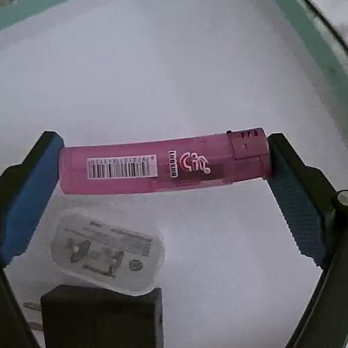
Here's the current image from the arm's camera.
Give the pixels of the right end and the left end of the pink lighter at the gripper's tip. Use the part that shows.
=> 268,148 and 59,174
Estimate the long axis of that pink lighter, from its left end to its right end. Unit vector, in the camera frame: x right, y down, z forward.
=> (0.99, -0.13, -0.02)
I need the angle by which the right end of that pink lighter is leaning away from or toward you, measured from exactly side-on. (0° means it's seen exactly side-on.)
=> toward by 3 degrees
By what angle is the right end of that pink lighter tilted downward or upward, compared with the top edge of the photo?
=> up by 7 degrees
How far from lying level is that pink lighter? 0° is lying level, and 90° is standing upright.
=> 1 degree
